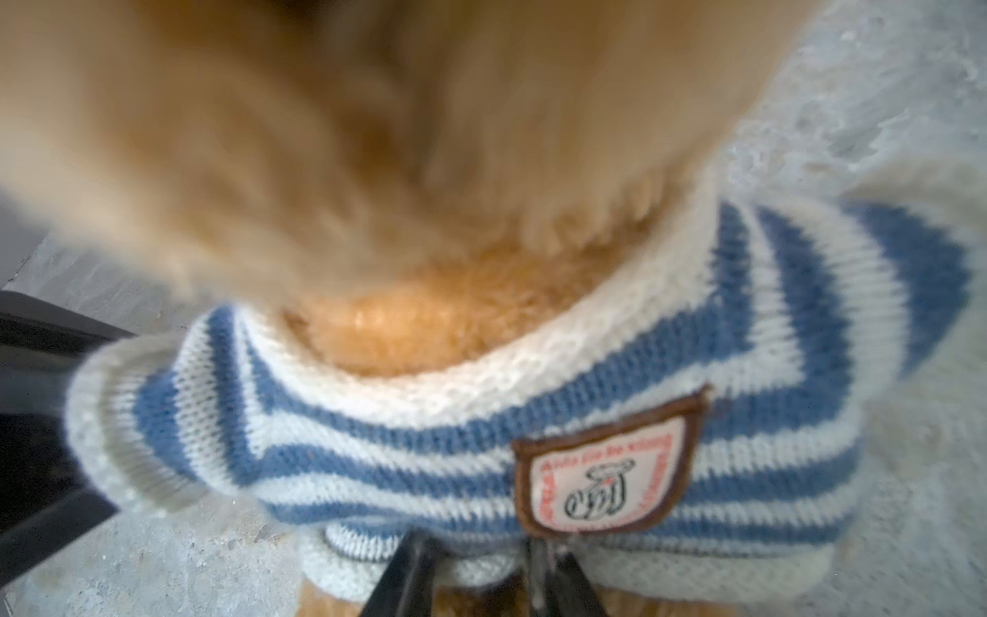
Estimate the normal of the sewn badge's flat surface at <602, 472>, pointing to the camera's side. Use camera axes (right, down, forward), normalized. (0.14, 0.34, -0.93)
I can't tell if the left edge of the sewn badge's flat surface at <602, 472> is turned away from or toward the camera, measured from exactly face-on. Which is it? toward
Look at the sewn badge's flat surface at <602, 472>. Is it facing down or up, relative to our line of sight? down
